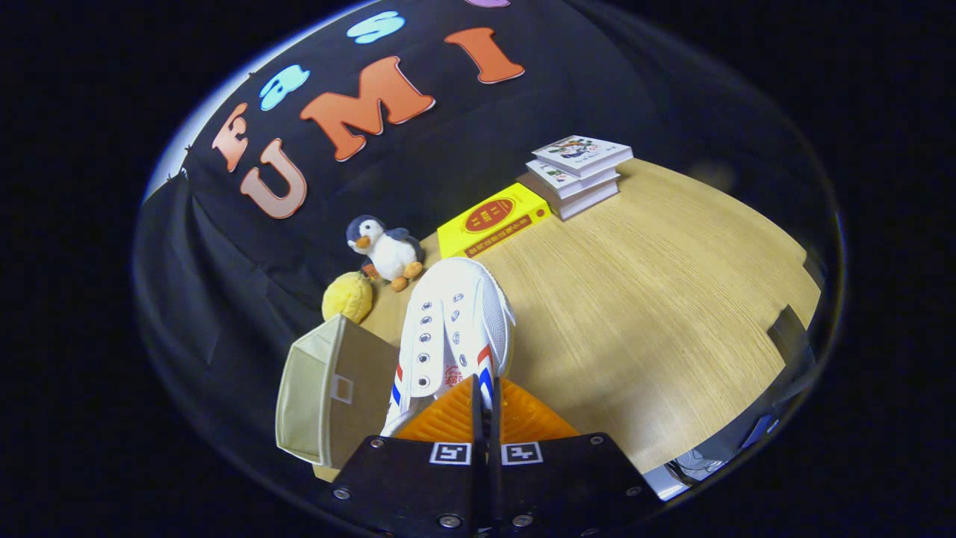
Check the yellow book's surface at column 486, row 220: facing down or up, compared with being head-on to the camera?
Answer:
up
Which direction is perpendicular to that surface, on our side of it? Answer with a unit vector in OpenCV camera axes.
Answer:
x=-0.48, y=-0.63, z=-0.61
